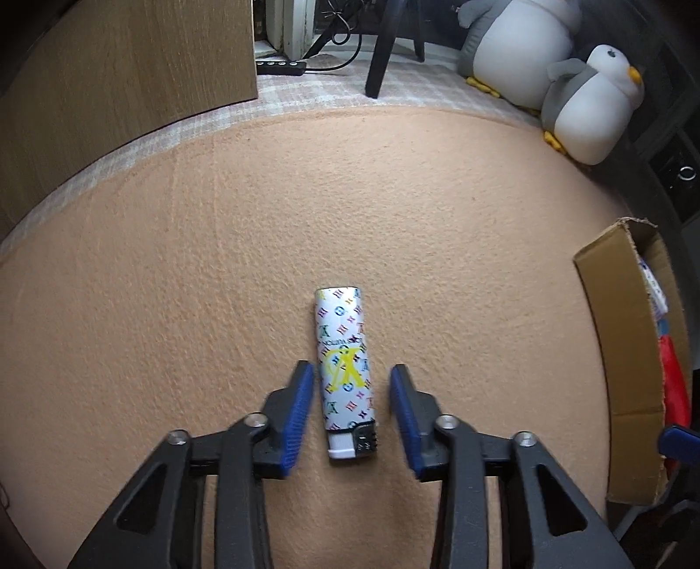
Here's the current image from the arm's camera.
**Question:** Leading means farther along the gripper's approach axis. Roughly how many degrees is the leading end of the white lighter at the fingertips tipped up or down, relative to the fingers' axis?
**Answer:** 57° up.

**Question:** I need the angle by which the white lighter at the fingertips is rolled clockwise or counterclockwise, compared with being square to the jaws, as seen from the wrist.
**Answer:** 5° counterclockwise.

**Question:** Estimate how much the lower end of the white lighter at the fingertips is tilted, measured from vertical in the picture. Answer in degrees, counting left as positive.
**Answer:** -4

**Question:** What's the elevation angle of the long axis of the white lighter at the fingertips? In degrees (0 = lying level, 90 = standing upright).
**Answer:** 1°.

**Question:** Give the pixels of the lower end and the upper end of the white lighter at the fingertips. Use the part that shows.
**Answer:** (352, 459) and (338, 287)

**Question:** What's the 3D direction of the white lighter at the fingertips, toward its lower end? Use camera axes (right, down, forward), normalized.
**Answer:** x=0.08, y=0.94, z=-0.33

